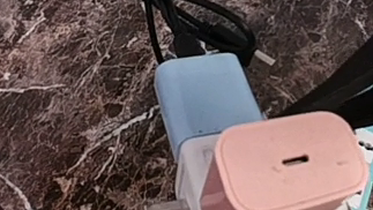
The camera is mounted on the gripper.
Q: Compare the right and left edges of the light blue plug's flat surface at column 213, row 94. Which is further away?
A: Right
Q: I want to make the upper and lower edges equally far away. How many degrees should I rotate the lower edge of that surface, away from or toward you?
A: Turn it away from me by 35°
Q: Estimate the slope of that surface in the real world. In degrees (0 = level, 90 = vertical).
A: 5°
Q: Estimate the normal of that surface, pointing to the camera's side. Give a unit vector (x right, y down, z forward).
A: (0.12, -0.55, -0.83)
